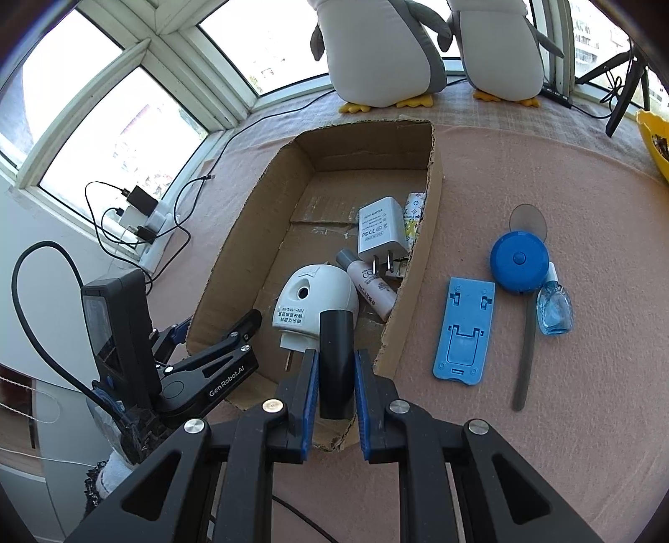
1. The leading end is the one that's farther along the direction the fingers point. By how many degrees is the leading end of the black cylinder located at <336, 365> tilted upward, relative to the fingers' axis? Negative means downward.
63
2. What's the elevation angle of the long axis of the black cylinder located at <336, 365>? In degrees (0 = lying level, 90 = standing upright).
10°
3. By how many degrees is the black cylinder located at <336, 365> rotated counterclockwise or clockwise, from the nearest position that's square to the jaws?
counterclockwise by 1°
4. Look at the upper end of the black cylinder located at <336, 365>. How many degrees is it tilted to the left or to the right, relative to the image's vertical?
0°
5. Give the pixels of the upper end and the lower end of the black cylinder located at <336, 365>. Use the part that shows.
<336, 310> and <337, 419>
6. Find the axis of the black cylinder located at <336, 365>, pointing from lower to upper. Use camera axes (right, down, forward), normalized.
(-0.01, -0.96, 0.28)
